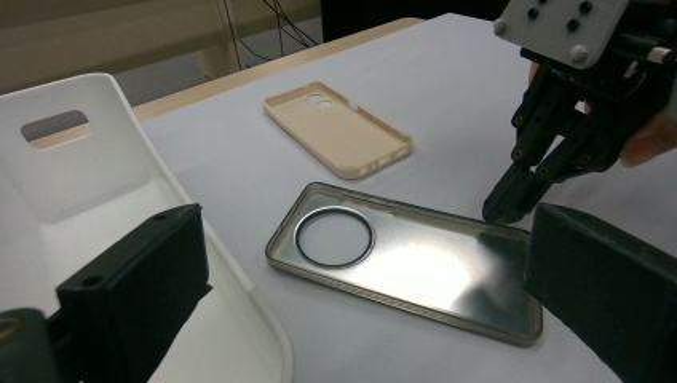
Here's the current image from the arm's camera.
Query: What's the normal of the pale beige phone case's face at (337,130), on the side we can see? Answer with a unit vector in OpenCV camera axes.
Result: x=-0.06, y=-0.75, z=-0.66
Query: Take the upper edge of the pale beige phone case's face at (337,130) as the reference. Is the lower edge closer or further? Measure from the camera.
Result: closer
